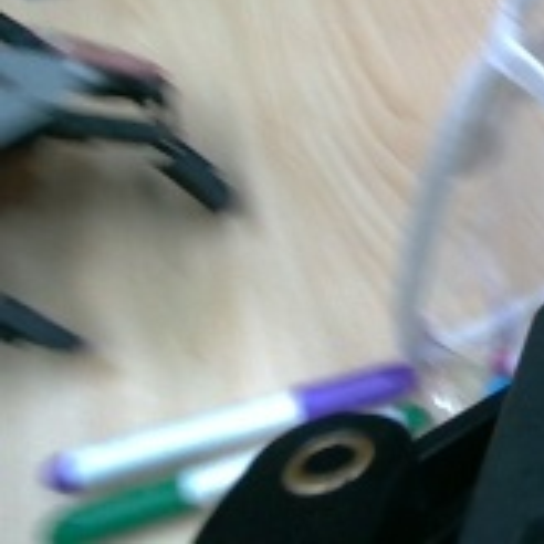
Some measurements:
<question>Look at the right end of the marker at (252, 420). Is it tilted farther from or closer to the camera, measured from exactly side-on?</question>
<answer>closer to the camera</answer>
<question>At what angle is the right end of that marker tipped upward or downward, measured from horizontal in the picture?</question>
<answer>upward by 16°</answer>
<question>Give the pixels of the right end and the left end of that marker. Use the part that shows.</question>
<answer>(413, 373) and (41, 483)</answer>
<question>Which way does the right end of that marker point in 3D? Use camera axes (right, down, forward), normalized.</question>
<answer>[0.95, -0.22, -0.22]</answer>
